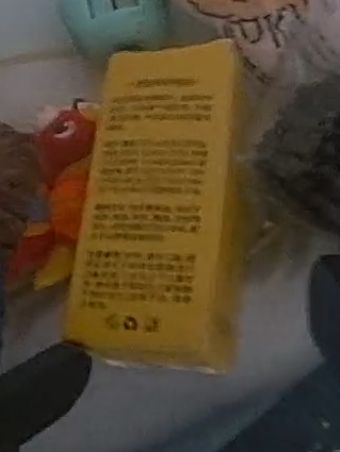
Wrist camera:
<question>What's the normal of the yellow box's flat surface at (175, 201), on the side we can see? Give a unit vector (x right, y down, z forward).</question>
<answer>x=-0.25, y=-0.30, z=-0.92</answer>
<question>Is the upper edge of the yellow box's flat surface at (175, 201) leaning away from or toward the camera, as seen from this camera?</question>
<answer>away from the camera</answer>
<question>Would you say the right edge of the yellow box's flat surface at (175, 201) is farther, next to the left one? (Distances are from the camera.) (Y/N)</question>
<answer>N</answer>
